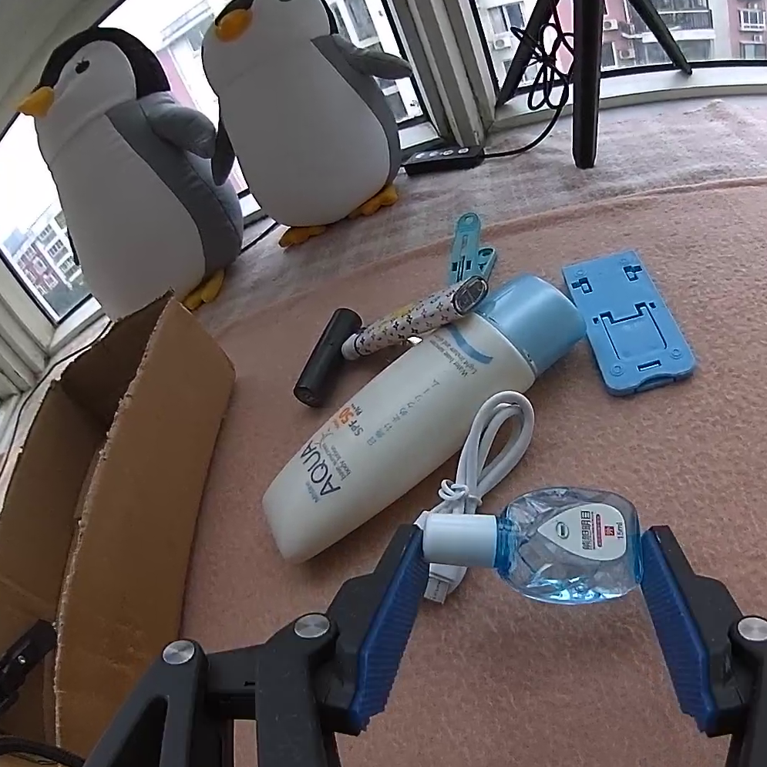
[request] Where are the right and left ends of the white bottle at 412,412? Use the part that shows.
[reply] 561,290 and 270,541
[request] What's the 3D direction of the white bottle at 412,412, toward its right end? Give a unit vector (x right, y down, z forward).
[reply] x=0.77, y=-0.64, z=-0.01
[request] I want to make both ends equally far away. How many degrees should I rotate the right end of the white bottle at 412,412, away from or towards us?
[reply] 0°
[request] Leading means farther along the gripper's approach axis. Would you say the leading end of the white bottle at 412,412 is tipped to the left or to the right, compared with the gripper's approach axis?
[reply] right
